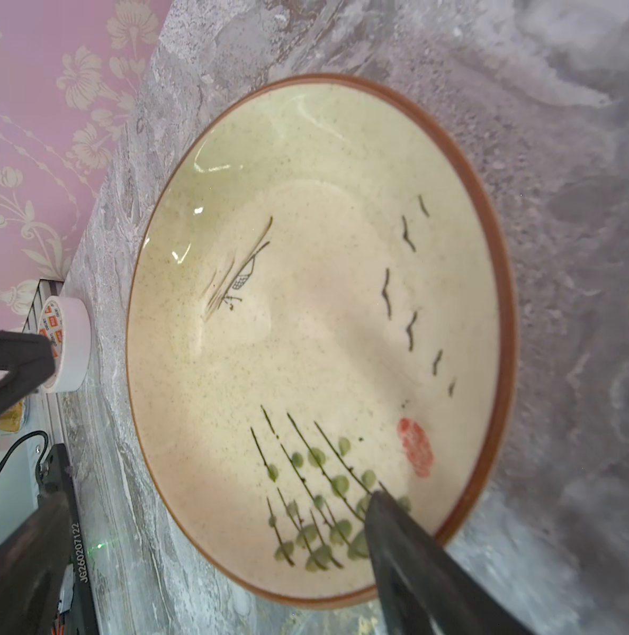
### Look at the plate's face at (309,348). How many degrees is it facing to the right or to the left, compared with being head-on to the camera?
Left by 35 degrees.

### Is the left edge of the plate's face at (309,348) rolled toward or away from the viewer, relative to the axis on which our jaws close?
Away.

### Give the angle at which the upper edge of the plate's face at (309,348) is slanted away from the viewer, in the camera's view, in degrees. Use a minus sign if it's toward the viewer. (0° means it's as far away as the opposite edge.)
0

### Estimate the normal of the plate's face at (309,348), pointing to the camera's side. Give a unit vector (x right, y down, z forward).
[-0.56, -0.06, -0.83]

